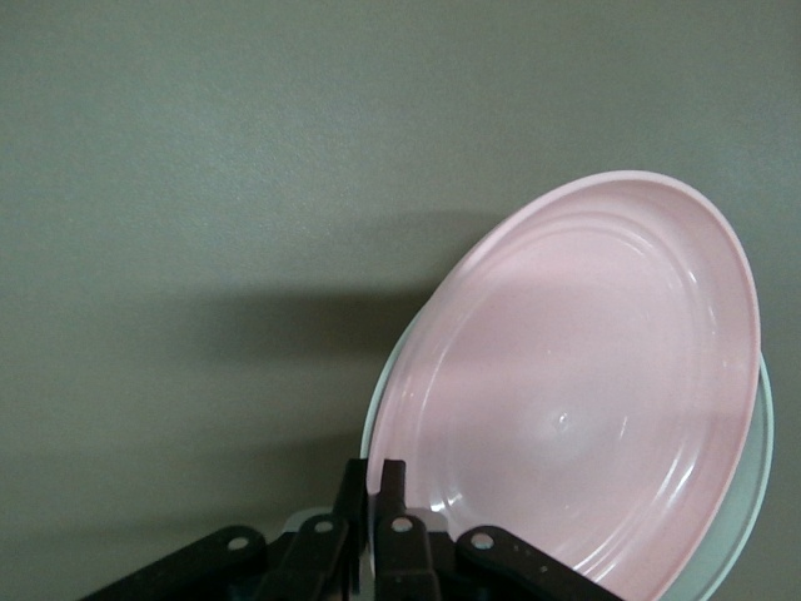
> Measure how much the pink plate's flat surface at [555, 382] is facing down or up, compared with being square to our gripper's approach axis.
7° down.
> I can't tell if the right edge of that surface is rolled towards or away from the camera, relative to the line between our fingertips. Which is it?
Away from the camera.
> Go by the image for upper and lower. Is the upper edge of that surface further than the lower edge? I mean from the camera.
No.
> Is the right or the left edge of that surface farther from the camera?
The right edge.
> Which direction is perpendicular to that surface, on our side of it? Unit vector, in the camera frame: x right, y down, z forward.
x=0.41, y=0.17, z=-0.90
